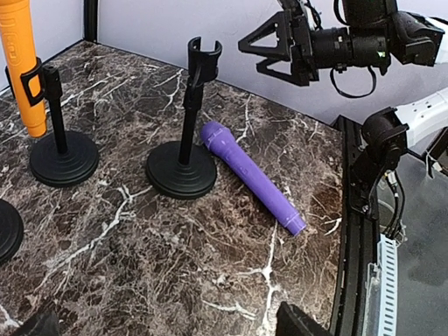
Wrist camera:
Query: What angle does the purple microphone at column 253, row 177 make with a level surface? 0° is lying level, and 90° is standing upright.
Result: 4 degrees.
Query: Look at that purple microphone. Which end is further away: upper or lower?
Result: Upper.
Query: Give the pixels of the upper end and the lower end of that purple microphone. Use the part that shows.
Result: column 204, row 124 and column 301, row 231
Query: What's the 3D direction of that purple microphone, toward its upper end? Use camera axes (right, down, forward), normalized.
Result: (-0.63, -0.70, 0.34)
